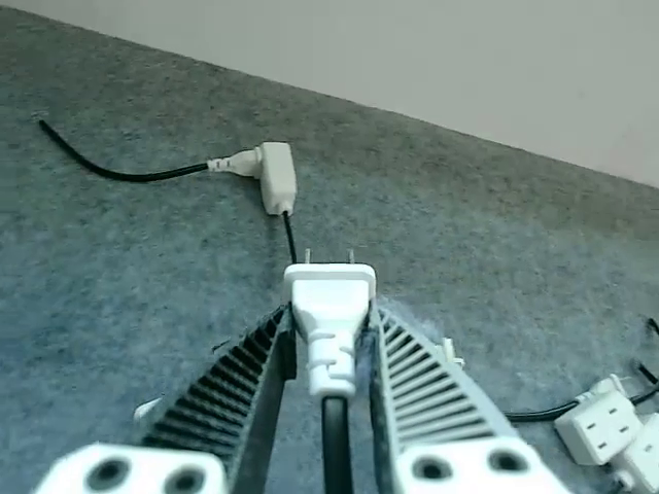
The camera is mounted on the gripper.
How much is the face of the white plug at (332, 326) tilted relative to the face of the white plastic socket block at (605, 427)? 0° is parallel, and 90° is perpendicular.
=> 20 deg
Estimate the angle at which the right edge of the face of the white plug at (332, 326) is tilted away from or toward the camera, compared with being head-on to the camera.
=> toward by 2 deg
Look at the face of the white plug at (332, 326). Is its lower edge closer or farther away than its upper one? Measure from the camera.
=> closer
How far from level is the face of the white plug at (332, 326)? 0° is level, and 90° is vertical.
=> 20 deg
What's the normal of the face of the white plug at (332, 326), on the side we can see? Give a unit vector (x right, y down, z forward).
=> x=-0.03, y=-0.63, z=-0.77
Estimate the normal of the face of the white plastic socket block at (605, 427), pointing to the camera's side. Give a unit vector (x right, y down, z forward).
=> x=0.30, y=-0.54, z=-0.79
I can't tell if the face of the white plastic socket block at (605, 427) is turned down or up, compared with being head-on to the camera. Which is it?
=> up
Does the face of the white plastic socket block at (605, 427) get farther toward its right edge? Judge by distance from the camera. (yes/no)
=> yes
